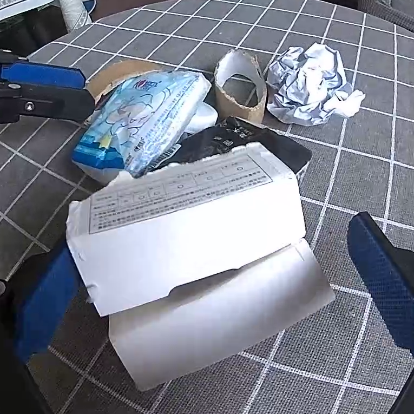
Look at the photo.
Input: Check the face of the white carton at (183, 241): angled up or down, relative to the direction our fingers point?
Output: Up.
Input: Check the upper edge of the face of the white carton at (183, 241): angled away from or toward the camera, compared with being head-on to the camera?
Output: Toward the camera.
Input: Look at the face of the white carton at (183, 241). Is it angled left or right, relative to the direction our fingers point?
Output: Right.
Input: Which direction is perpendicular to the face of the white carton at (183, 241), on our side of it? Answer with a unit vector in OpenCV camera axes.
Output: (0.16, 0.30, -0.94)
